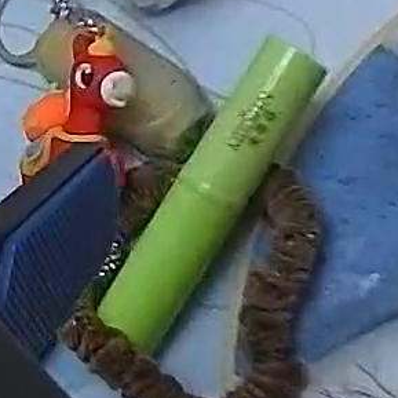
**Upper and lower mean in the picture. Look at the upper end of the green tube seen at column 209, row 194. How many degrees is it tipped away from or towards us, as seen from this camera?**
4 degrees towards us.

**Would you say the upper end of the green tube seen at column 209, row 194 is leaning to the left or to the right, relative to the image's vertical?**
To the right.

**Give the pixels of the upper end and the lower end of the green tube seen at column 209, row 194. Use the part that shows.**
column 295, row 48 and column 124, row 340

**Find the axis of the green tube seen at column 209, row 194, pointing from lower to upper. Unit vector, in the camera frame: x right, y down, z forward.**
[0.50, -0.86, -0.08]

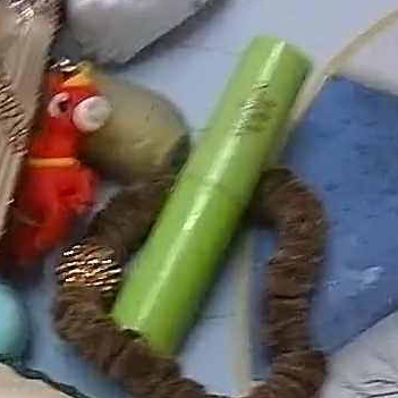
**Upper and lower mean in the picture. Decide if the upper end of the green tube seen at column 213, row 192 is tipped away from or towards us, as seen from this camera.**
Away from us.

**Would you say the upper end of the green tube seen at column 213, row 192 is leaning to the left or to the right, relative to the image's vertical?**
To the right.

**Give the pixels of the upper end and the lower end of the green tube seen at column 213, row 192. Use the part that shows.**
column 287, row 43 and column 136, row 339

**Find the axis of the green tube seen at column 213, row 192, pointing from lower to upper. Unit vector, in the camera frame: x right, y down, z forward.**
[0.45, -0.86, 0.23]

